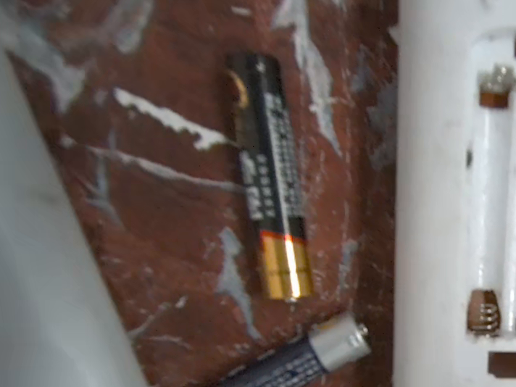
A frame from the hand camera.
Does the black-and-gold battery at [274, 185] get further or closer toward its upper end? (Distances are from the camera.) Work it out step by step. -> Ends: upper [252, 52]; lower [292, 300]
Axis, lower to upper (right, down, forward): [-0.10, -0.99, 0.13]
Result: further
